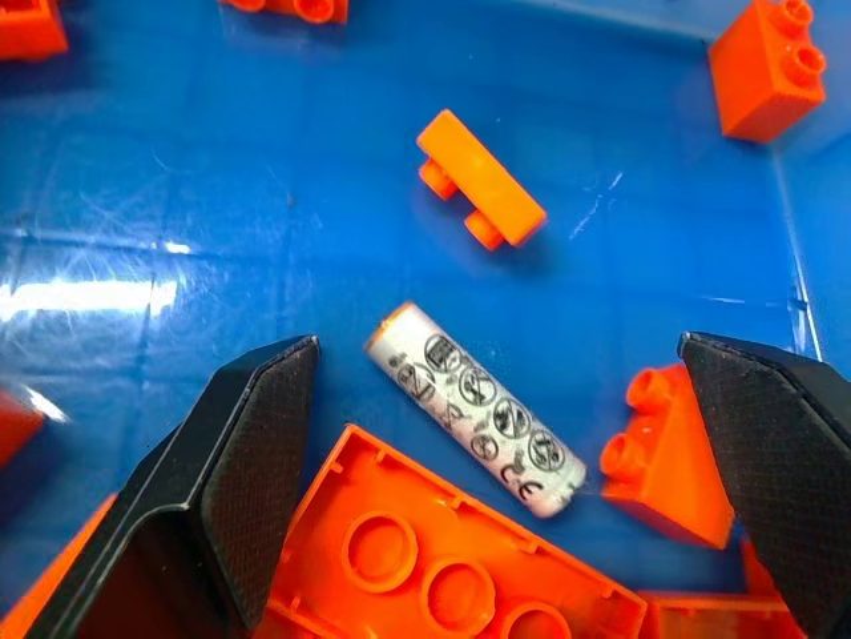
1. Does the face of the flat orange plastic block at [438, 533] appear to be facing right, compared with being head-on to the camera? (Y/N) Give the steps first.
Normal (right, down, forward): (0.20, -0.34, -0.92)
Result: Y
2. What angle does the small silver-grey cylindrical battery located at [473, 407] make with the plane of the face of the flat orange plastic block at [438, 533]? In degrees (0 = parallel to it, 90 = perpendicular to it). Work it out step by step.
Ends: right [574, 497]; left [380, 324]
Axis, left to right (right, down, forward): (0.75, 0.66, -0.06)
Other normal: (0.20, -0.34, -0.92)
Result: 1 degree
